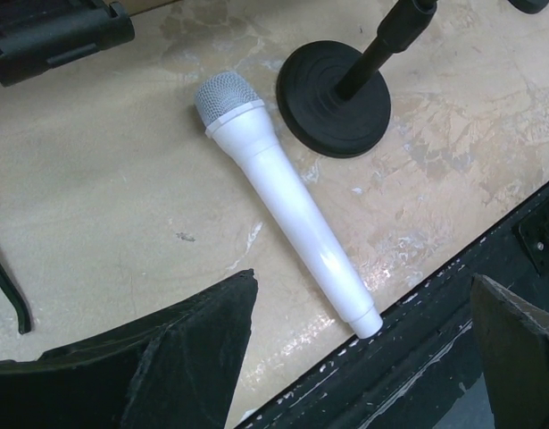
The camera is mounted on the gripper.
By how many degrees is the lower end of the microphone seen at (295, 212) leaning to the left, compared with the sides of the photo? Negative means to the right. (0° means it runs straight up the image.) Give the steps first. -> Ends: lower (370, 336); upper (213, 76)
Result: -31
